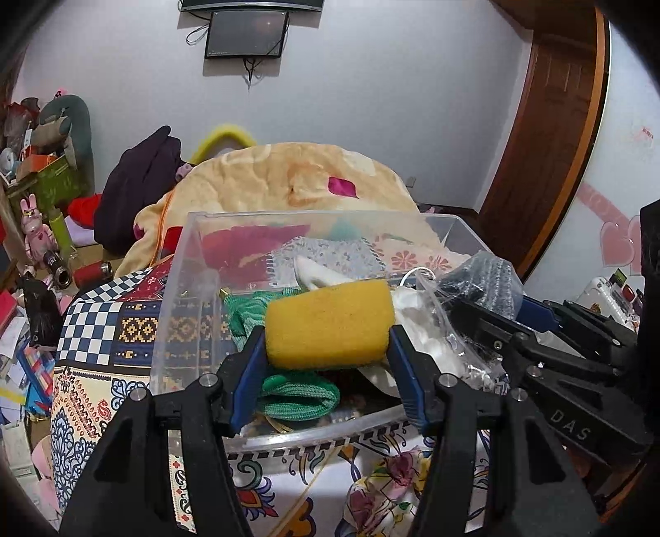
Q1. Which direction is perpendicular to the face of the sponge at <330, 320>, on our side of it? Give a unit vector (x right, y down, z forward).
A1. [0.07, -0.49, -0.87]

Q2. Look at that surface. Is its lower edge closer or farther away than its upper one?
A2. closer

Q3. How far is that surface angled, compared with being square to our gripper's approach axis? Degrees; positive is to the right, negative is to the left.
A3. 5

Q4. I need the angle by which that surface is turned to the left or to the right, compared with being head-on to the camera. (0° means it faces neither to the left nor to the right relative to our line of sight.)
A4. 4 deg right

